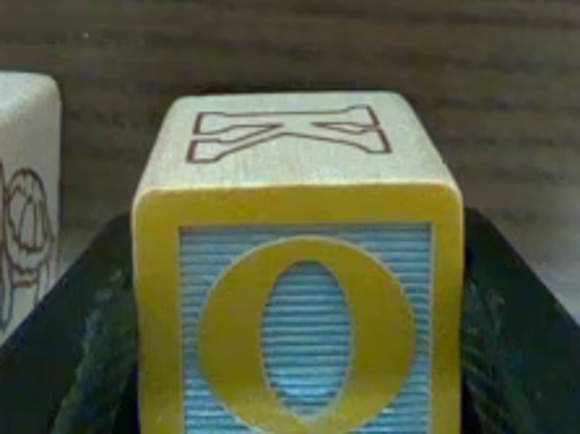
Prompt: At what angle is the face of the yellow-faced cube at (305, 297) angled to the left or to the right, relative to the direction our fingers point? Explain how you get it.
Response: Normal (right, down, forward): (0.04, 0.37, -0.93)
Fingers: (0.00, -0.68, 0.74)
Result: right by 2°

